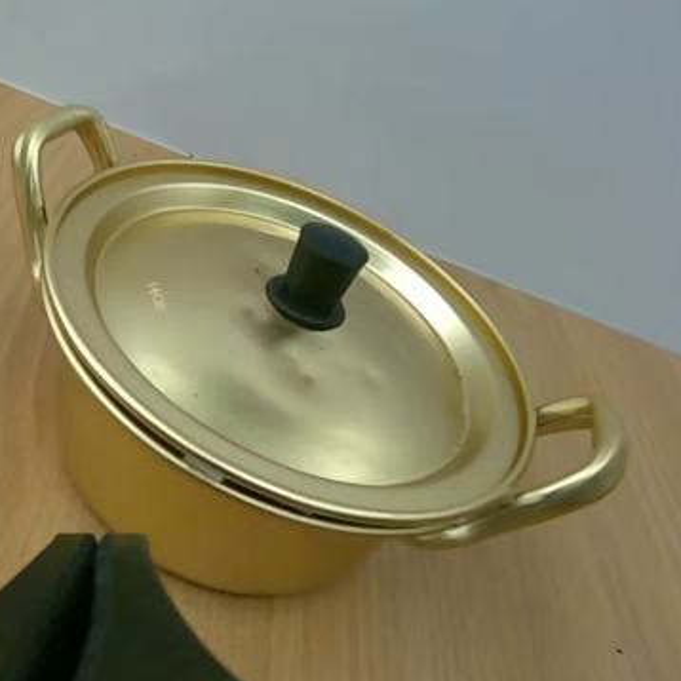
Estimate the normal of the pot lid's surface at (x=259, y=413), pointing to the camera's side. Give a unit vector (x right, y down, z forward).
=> (0.44, -0.73, -0.53)
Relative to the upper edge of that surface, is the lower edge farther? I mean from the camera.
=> Nope
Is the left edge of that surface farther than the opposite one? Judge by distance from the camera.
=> Nope
